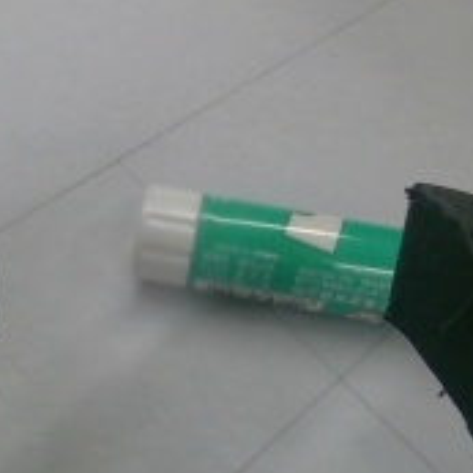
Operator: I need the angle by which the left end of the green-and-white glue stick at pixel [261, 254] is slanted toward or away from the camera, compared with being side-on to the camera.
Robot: Toward by 7 deg.
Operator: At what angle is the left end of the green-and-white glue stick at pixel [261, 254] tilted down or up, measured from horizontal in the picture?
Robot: Up by 11 deg.
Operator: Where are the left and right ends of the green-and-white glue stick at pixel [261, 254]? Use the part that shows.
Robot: [138, 231] and [393, 279]
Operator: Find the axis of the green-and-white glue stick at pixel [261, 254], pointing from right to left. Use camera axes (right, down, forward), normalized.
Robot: x=-0.98, y=-0.19, z=-0.08
